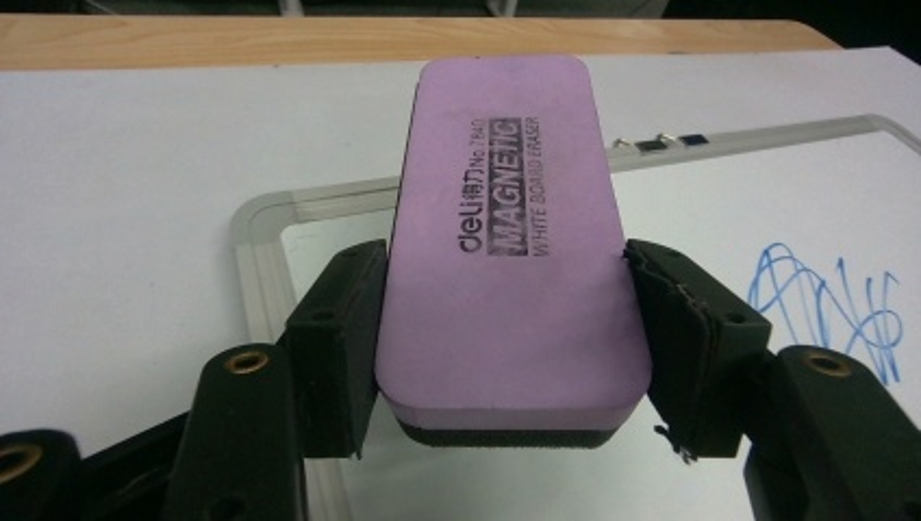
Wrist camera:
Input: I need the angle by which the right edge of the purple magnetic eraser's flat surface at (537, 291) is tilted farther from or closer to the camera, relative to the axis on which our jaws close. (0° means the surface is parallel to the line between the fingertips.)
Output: 0 degrees
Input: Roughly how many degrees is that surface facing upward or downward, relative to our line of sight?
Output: 29 degrees up
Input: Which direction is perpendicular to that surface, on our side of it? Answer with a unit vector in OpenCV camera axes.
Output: x=0.01, y=-0.54, z=-0.84
